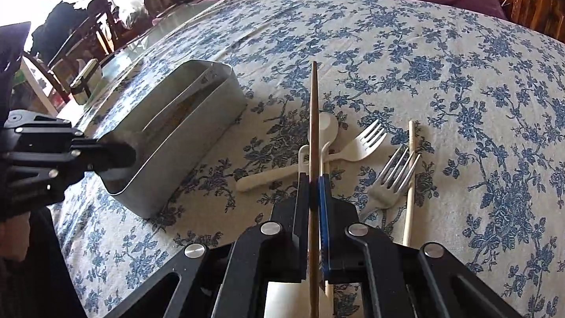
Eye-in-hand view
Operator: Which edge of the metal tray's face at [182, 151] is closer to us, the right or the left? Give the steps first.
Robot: Normal (right, down, forward): (0.80, 0.34, -0.49)
Result: left
